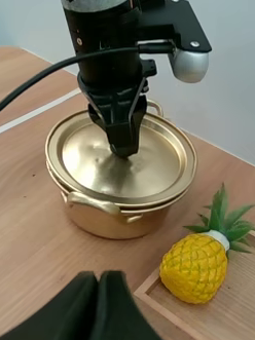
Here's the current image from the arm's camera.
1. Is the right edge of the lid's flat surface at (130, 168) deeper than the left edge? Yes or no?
yes
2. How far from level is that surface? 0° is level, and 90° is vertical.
2 degrees
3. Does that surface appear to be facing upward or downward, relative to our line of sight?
upward
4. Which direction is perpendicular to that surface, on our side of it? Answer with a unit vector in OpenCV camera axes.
[0.12, -0.74, -0.66]
